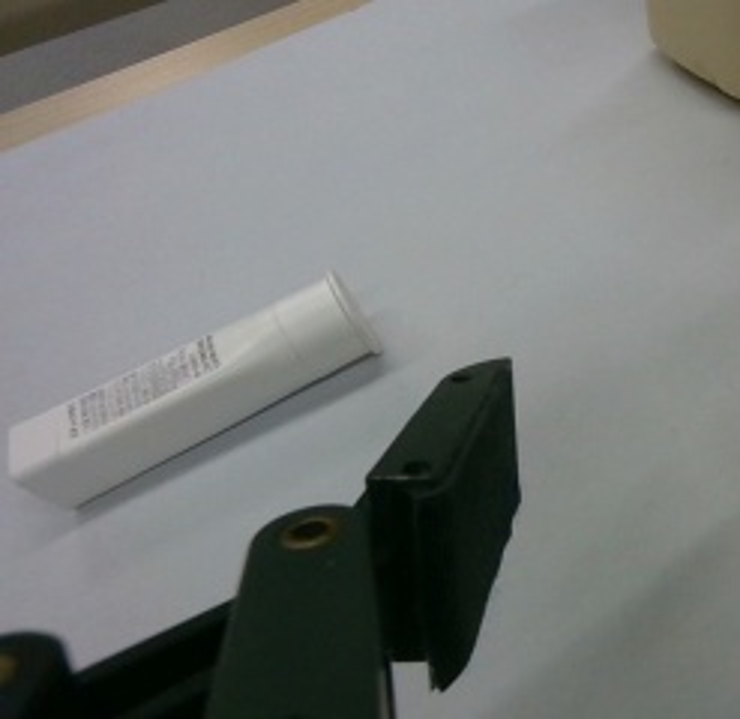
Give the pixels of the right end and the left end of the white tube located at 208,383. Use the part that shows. 356,306 and 16,480
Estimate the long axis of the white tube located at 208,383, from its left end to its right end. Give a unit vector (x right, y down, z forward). x=0.86, y=-0.49, z=-0.13
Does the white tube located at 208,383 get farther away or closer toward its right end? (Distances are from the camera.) Closer
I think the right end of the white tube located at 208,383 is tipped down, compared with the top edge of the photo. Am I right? No
